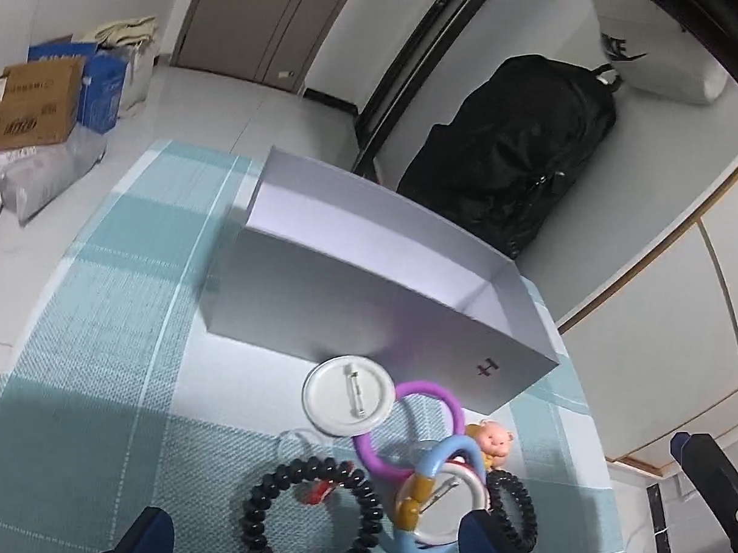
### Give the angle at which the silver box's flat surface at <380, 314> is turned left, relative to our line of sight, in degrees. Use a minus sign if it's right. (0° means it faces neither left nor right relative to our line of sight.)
-6

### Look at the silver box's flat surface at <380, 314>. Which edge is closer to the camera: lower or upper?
upper

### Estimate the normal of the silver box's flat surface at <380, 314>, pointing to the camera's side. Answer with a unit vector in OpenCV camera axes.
[0.06, 0.62, -0.79]

